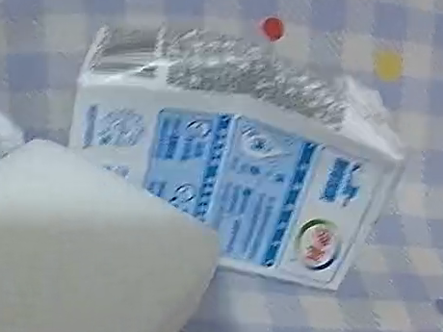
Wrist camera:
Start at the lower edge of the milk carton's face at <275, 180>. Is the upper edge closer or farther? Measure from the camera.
Closer

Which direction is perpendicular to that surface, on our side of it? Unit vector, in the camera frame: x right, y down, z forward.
x=-0.03, y=0.48, z=-0.88

